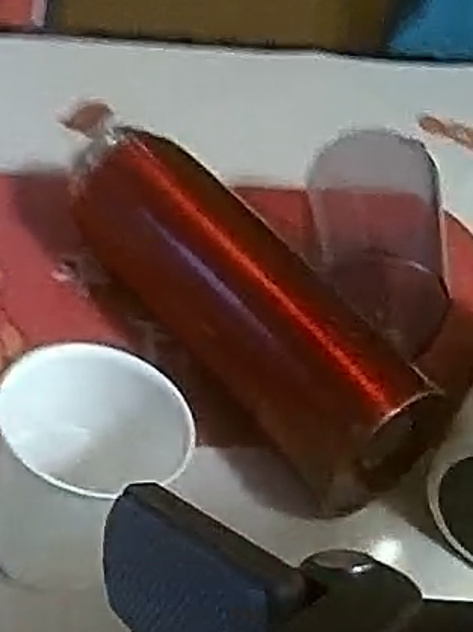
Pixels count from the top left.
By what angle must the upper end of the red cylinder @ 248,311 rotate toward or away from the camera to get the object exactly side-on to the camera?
Turn it toward the camera by 31°.
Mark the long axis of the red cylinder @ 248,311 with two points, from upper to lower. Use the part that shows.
91,146 and 397,481
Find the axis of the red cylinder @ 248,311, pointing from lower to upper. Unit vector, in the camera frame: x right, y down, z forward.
(-0.60, -0.63, 0.49)
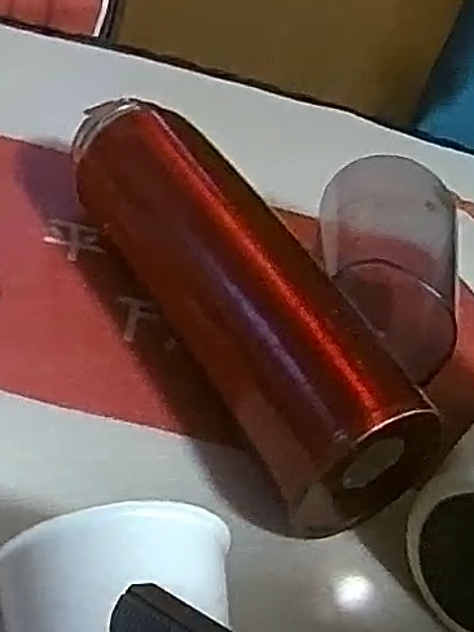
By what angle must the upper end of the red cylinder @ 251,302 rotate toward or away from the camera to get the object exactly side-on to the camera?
Turn it toward the camera by 36°.
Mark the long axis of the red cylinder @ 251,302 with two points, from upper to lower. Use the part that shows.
98,108 and 389,506
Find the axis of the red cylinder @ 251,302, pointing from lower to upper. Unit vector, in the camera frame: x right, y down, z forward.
(-0.49, -0.67, 0.55)
